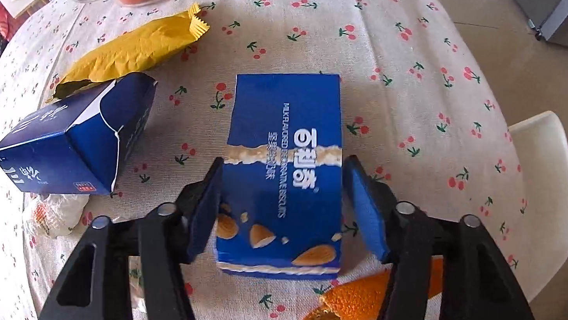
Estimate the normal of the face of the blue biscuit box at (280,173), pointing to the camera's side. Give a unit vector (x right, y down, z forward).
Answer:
[-0.05, -0.25, -0.97]
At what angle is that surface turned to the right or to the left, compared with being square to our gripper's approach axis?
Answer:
To the left by 5°
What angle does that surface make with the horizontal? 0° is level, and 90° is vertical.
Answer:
3°
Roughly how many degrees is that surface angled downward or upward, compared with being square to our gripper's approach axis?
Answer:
Upward by 44°
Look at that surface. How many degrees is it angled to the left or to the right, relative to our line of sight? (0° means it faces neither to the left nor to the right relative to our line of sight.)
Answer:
To the left by 4°
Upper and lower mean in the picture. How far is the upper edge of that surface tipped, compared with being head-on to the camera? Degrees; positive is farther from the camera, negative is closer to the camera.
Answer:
12
